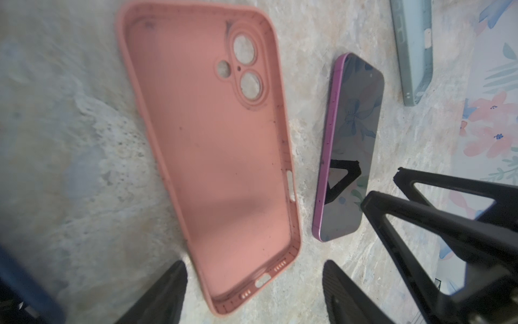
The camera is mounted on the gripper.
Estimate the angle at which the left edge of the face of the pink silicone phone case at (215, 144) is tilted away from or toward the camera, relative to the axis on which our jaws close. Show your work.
Normal (right, down, forward): [0.57, 0.11, -0.81]
Line between the fingertips: [1.00, 0.00, 0.04]
Result: 33 deg toward
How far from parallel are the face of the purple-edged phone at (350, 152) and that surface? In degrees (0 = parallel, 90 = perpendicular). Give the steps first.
Normal (right, down, forward): [0.58, 0.15, -0.80]
Other normal: [0.57, 0.11, -0.81]
Result: 2 deg
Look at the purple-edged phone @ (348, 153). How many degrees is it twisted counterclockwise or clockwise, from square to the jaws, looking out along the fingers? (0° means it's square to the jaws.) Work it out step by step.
Ends: upper (365, 51); lower (333, 245)
Axis, lower to upper (right, down, forward): [0.11, -0.99, -0.11]
Fingers: [-0.03, -0.43, 0.90]
Result: 6 deg clockwise
